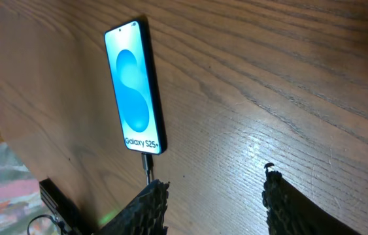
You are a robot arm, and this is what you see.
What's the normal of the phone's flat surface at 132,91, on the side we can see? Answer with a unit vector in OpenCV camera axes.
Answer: x=-0.65, y=0.22, z=-0.73
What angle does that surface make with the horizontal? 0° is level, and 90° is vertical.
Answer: 1°.
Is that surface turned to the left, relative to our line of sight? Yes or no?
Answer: Yes.
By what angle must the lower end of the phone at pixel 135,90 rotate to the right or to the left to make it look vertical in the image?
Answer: Turn it 9° left.
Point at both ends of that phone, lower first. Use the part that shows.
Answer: 146,156 and 123,17
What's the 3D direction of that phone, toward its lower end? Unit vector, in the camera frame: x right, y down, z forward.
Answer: x=0.12, y=0.97, z=0.19
